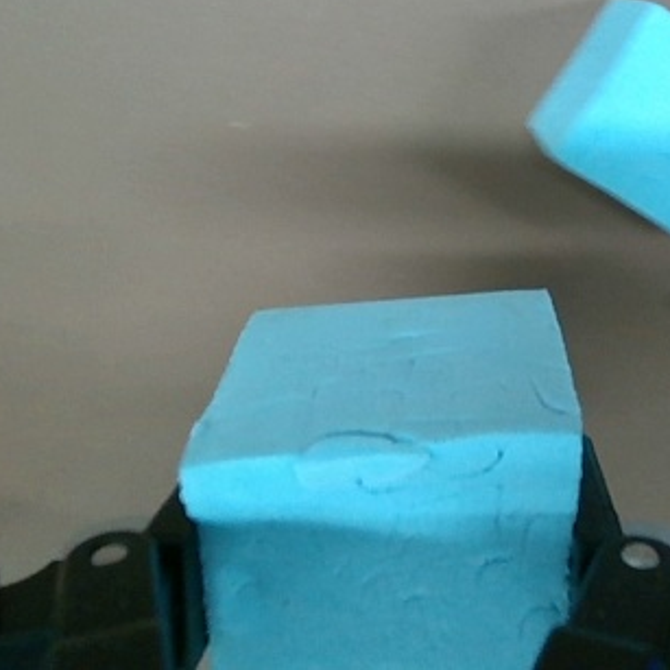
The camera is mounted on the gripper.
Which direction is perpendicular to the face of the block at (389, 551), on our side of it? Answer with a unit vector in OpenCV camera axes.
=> [-0.10, 0.39, -0.91]
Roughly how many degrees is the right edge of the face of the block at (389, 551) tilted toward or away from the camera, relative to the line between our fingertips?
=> 2° away
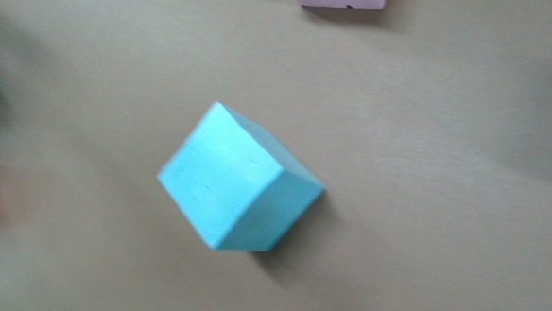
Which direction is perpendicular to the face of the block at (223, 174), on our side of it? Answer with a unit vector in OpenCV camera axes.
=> [-0.46, -0.25, -0.85]
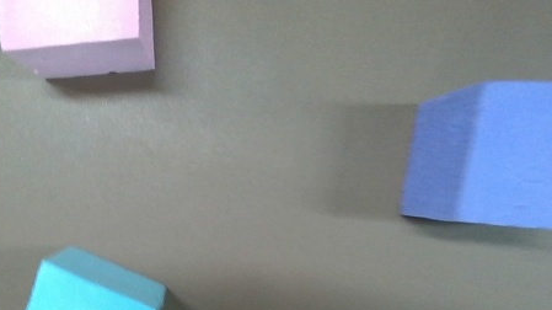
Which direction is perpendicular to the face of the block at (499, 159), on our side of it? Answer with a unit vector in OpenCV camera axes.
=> [0.13, -0.05, -0.99]
